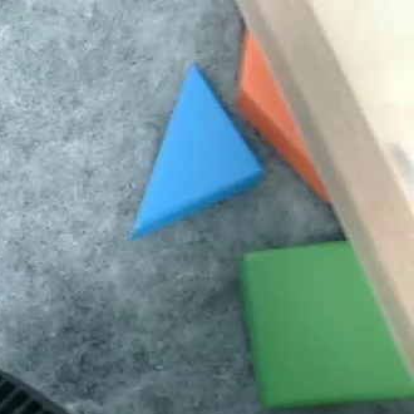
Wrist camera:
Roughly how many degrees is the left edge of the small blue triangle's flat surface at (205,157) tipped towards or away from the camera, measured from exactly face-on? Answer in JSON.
{"direction": "towards", "degrees": 1}
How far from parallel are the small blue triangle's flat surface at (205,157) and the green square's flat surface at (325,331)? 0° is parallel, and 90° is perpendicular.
1°
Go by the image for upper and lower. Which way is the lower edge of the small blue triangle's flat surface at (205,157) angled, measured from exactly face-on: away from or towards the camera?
towards
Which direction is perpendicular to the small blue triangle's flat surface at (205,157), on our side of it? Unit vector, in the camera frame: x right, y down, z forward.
[0.03, -0.24, -0.97]
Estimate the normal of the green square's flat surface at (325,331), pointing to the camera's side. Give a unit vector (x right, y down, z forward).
[0.05, -0.23, -0.97]
